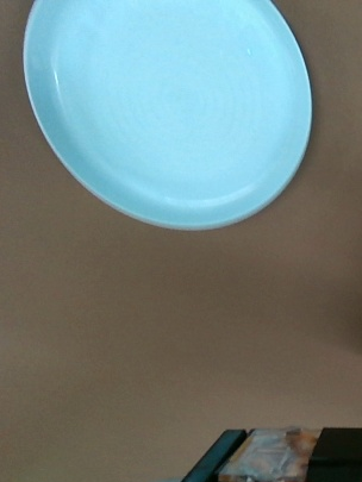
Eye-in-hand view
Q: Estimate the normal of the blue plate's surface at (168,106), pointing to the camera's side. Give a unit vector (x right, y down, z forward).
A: [-0.15, 0.38, -0.91]
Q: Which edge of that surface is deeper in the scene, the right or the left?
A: The left edge.
